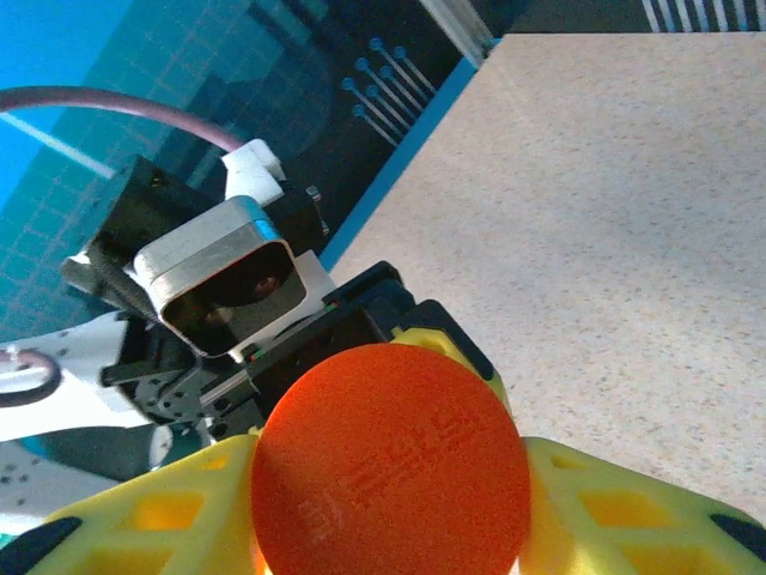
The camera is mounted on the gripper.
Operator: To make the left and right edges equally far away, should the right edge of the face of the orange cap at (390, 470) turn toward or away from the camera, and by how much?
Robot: 0°
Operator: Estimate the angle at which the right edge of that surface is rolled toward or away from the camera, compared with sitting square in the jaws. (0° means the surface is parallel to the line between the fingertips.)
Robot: 0°
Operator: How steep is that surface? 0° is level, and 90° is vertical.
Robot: 43°
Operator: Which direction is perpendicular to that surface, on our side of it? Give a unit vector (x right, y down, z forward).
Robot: x=-0.01, y=-0.41, z=-0.91
